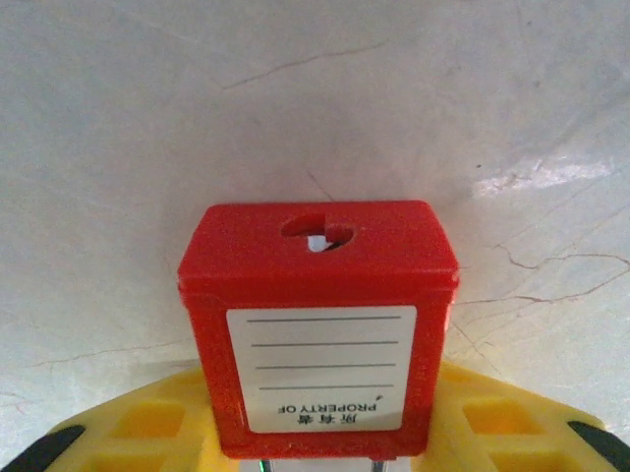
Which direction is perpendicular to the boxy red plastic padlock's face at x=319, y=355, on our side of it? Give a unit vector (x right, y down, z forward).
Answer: (0.00, 0.51, -0.86)
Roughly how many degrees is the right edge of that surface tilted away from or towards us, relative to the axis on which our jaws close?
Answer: Away by 1 deg
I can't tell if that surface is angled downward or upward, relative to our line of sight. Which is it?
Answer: Down
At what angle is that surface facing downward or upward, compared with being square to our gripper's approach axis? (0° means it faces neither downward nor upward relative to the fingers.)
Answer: Down by 4 deg
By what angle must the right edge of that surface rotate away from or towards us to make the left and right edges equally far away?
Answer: Turn it towards us by 1 deg
